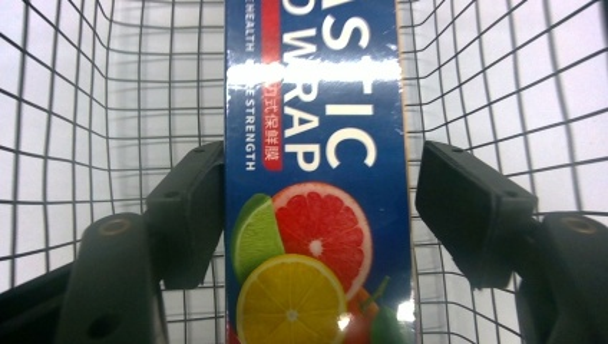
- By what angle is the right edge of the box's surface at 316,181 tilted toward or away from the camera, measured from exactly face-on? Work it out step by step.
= Normal (right, down, forward): x=0.04, y=-0.12, z=-0.99
Result: away from the camera by 5°
